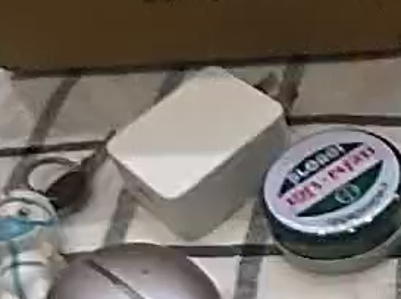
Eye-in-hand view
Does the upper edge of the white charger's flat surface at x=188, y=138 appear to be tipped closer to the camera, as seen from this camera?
nope
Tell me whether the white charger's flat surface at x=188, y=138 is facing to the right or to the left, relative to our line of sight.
to the left
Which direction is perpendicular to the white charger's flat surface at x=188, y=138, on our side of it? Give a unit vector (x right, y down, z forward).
(-0.28, -0.68, -0.68)
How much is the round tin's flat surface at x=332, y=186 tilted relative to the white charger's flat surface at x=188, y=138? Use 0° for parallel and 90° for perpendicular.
0 degrees
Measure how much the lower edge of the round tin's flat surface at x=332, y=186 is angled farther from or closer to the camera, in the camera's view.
41 degrees closer to the camera
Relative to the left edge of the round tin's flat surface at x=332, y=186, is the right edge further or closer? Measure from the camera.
closer
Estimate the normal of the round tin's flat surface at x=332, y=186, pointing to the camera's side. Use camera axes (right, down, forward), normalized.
(-0.29, -0.68, -0.67)
